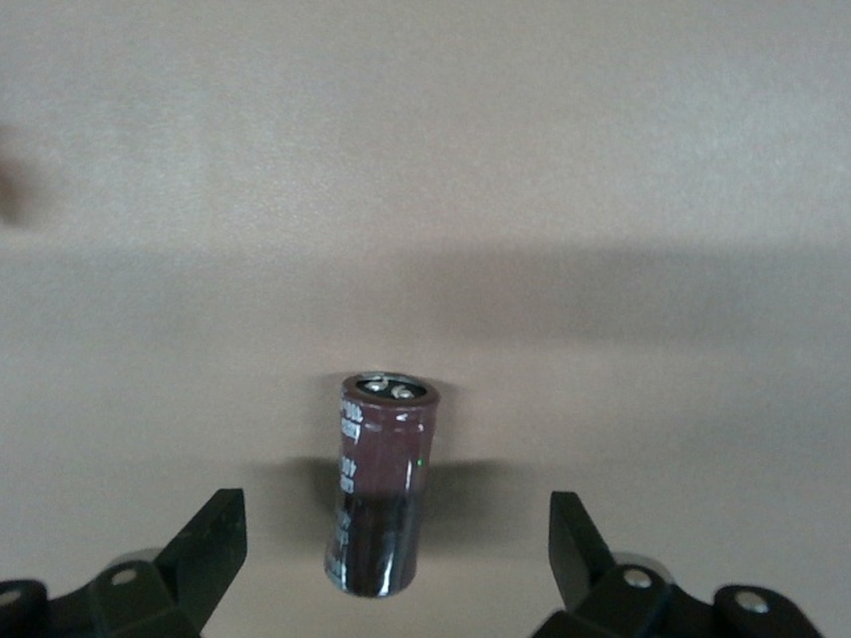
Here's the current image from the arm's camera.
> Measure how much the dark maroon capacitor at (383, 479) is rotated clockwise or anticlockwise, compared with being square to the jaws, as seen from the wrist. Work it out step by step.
Ends: lower (368, 596); upper (397, 374)
Axis, upper to lower (right, down, forward): (-0.13, 0.98, 0.16)
Fingers: (0.01, -0.08, 1.00)
Result: 9 deg clockwise
